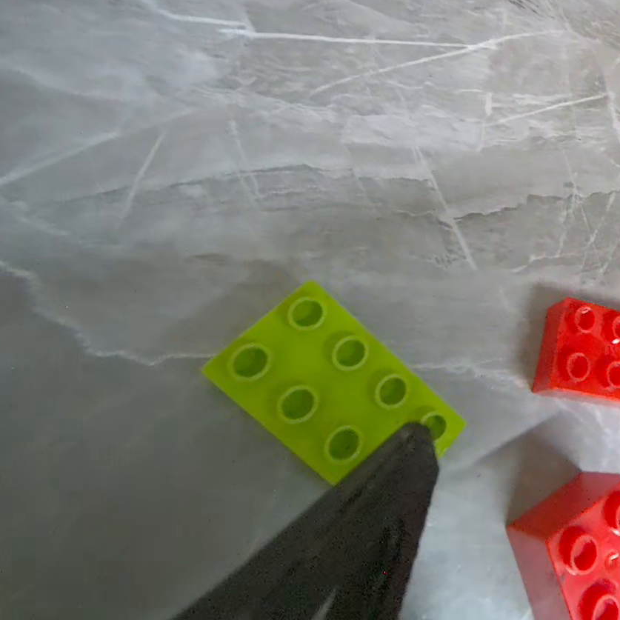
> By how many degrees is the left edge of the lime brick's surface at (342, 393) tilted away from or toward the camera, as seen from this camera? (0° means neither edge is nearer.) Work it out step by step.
Normal (right, down, forward): x=0.00, y=-0.21, z=-0.98
Result: 3 degrees toward the camera
